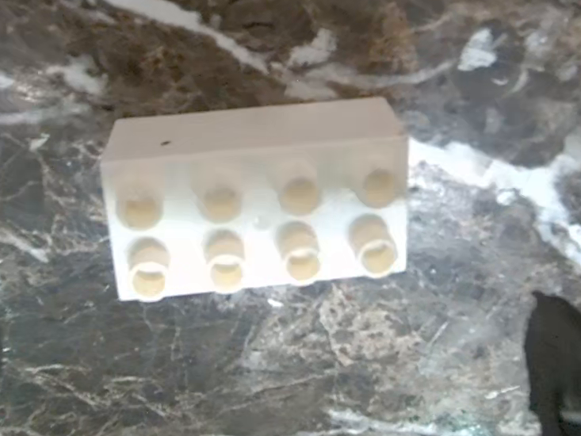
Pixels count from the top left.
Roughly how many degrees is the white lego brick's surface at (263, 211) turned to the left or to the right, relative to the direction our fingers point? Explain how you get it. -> Normal (right, down, forward): [0.13, 0.57, -0.81]
Fingers: [-0.04, -0.71, 0.71]
Result: Right by 5°.
